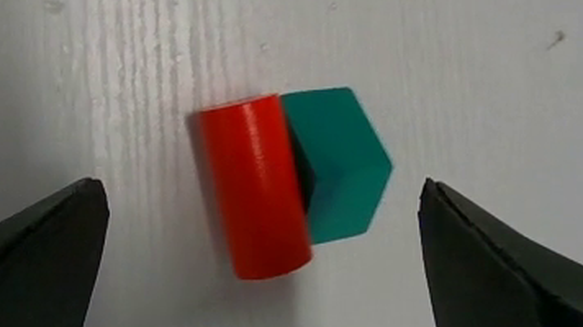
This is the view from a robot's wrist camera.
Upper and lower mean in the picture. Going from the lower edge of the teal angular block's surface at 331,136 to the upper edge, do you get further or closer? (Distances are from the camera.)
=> Further.
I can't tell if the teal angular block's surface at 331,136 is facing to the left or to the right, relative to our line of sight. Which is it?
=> To the right.
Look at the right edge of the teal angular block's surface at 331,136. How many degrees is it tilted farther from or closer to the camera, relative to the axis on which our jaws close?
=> 7 degrees farther from the camera.
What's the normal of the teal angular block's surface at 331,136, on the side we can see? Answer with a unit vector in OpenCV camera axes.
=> x=0.13, y=-0.61, z=-0.78
